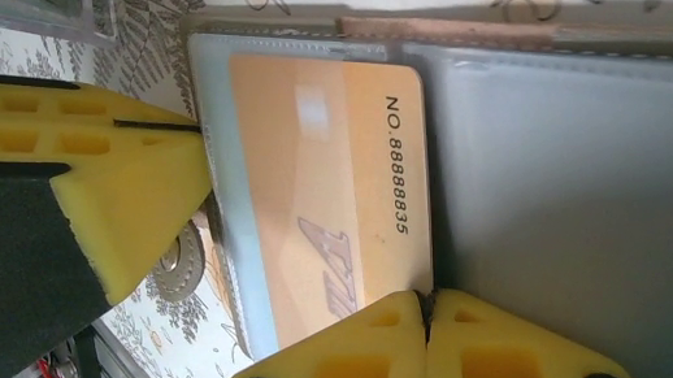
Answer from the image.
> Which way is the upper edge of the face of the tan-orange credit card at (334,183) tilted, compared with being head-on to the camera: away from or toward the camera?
toward
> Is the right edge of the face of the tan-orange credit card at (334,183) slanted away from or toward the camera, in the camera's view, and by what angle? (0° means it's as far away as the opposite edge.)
toward by 50 degrees
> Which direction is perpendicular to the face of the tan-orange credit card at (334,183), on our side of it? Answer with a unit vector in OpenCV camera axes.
[-0.73, 0.33, -0.60]
